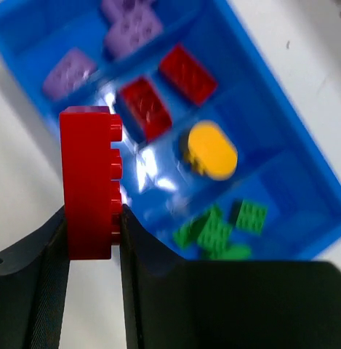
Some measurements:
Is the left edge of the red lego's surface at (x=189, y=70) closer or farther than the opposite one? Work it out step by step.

Normal (right, down, forward): x=0.24, y=0.05, z=-0.97
Result: Closer

